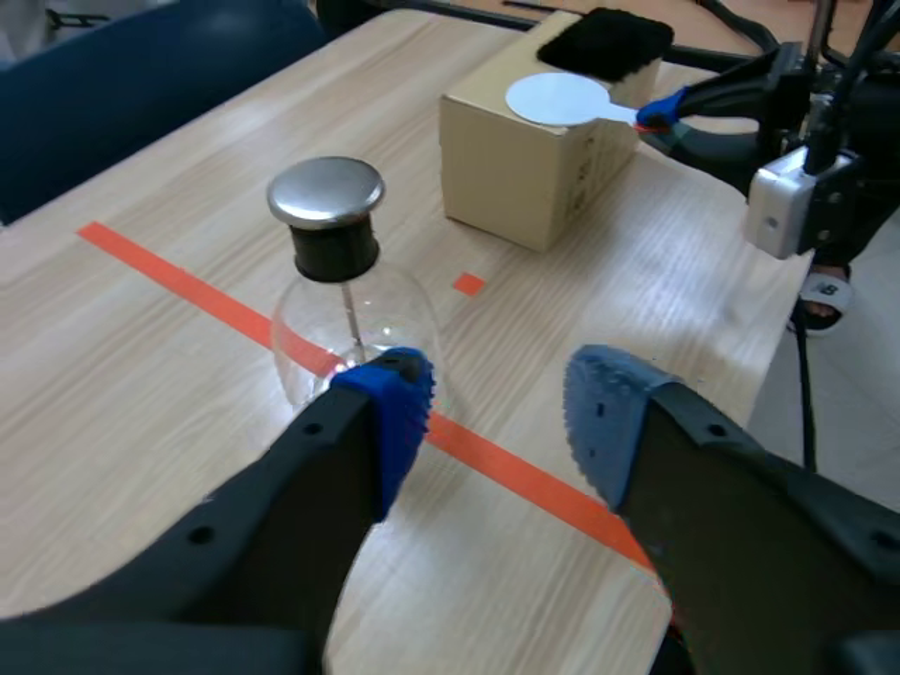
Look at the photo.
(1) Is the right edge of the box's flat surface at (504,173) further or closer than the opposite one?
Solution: closer
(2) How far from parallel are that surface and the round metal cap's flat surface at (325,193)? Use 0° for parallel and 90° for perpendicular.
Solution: 89°
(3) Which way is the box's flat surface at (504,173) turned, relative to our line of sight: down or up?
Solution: down
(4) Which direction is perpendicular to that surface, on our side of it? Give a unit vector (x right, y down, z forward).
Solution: x=-0.57, y=0.62, z=-0.54
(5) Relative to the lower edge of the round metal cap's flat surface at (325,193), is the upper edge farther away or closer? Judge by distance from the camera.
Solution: farther away
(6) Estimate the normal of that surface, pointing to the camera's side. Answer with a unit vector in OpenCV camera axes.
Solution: x=0.01, y=-0.64, z=-0.77
